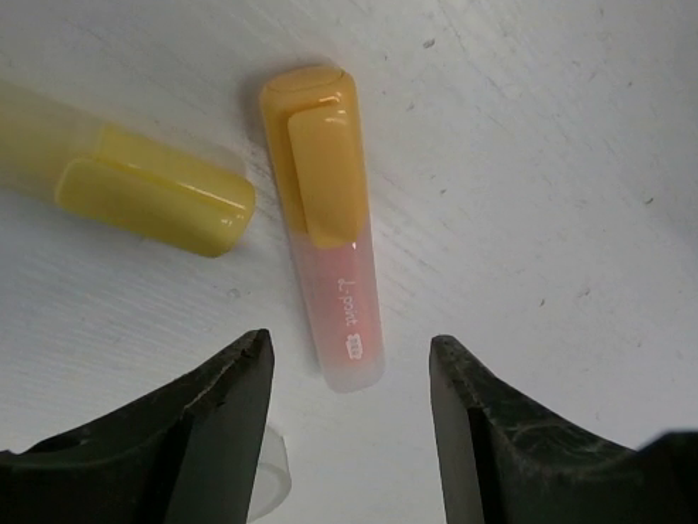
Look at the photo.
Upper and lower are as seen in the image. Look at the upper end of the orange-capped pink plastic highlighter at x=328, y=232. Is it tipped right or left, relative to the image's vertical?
Left.
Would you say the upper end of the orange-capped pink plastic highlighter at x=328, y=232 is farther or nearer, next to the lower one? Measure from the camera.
Nearer.
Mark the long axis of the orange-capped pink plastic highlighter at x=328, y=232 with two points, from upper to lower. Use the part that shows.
x=300, y=66 and x=356, y=390
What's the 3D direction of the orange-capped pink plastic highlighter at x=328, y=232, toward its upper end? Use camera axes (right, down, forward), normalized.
x=-0.10, y=-0.70, z=-0.70
